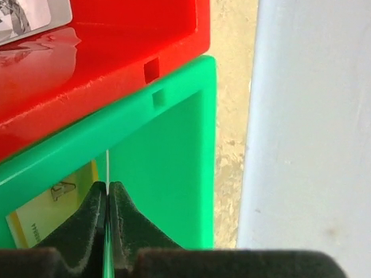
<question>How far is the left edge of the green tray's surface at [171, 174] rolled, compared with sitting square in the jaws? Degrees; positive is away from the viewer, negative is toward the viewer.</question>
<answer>41</answer>
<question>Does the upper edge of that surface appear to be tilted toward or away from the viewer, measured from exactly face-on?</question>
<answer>toward</answer>
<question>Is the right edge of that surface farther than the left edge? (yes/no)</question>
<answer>no</answer>
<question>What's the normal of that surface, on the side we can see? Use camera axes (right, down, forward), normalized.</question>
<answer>(-0.51, 0.46, -0.73)</answer>
